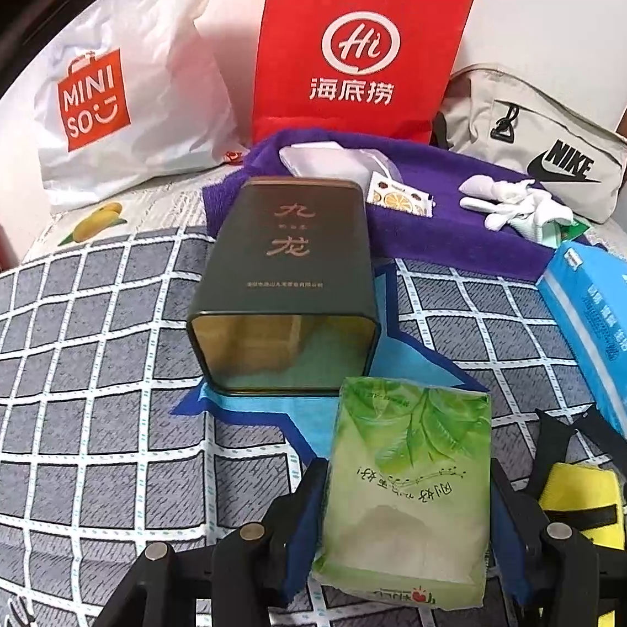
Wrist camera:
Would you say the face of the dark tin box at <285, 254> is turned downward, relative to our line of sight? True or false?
False.

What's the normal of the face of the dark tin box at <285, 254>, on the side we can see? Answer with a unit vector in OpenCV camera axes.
(0.03, -0.67, -0.74)

